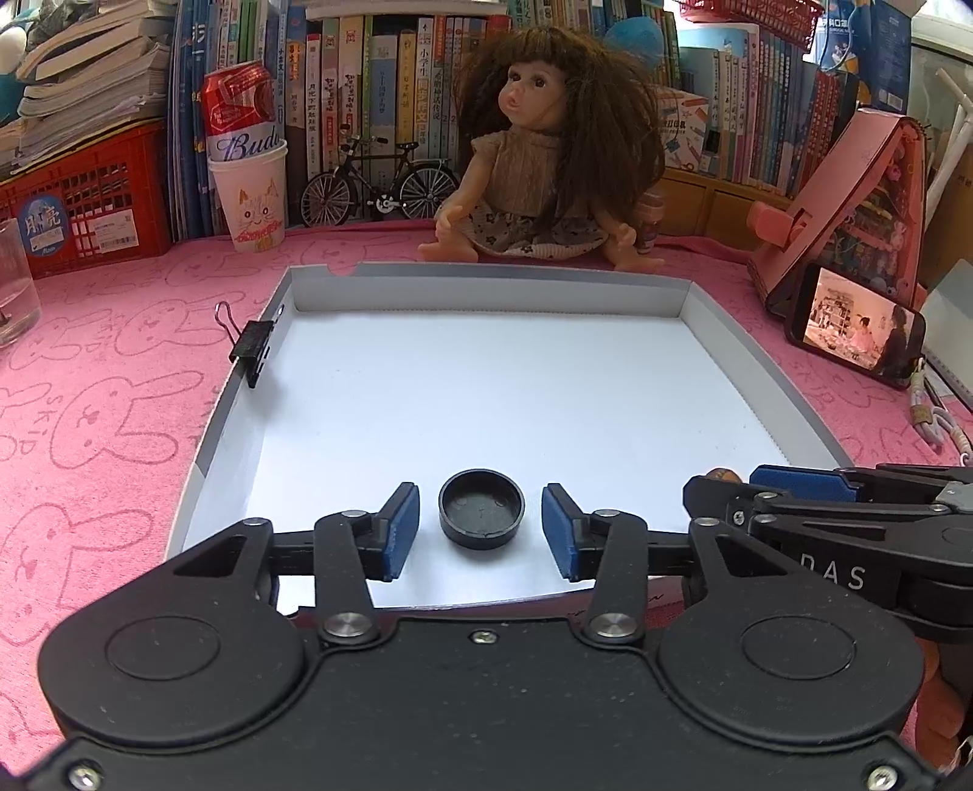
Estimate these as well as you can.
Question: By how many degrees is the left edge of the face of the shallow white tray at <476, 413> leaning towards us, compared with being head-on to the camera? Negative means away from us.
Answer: 8

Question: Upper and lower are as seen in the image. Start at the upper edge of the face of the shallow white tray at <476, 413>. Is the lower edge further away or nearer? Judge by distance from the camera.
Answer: nearer

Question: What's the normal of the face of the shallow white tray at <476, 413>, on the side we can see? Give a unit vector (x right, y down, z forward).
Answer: [0.11, -0.76, -0.65]

